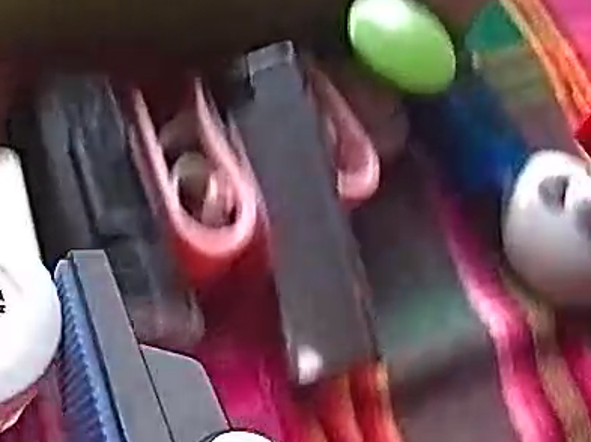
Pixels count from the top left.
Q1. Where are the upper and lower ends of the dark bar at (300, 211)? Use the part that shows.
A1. (254, 50) and (341, 373)

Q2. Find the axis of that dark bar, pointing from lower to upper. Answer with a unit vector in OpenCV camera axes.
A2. [-0.26, -0.93, 0.26]

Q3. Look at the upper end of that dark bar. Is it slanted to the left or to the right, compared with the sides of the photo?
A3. Left

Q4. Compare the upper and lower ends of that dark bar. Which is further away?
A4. Upper

